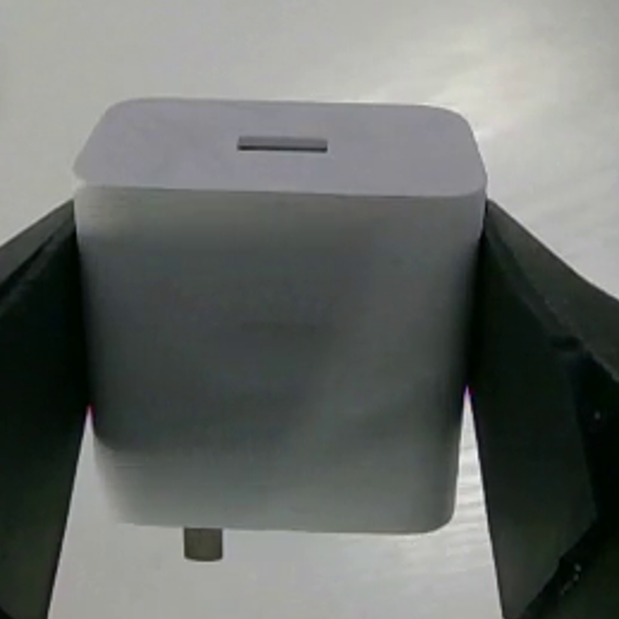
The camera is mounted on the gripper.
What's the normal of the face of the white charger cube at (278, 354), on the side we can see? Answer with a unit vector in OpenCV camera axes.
(-0.04, 0.53, -0.85)
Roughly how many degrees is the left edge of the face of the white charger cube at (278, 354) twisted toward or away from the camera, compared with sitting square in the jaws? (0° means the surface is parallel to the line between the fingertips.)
1° away from the camera
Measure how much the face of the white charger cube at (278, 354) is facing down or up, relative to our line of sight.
35° down
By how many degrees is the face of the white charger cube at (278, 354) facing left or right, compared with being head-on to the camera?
5° left
